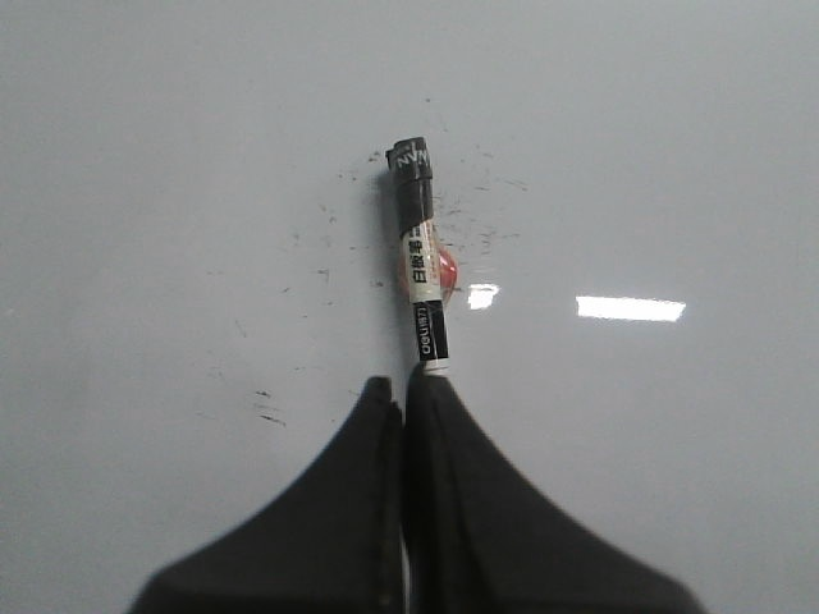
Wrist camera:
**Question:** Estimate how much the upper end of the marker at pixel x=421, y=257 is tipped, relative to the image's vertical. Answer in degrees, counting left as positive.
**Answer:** 6

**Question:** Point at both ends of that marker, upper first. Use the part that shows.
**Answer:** x=408, y=138 and x=434, y=375

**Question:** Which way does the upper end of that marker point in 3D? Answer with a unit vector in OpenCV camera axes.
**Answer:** x=-0.11, y=-0.99, z=0.00

